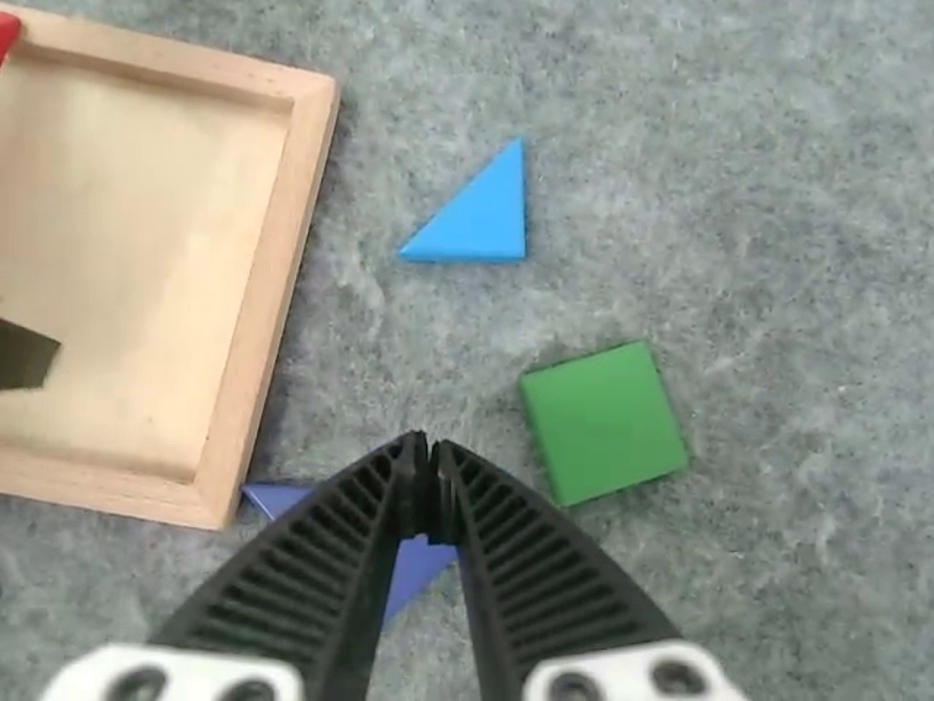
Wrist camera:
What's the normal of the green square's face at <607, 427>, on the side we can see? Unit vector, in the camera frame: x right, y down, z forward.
(0.04, -0.18, -0.98)
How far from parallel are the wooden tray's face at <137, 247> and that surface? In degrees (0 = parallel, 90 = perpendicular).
2 deg
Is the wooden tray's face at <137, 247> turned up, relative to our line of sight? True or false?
true
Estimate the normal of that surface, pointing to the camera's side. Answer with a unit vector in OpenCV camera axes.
(0.06, -0.15, -0.99)
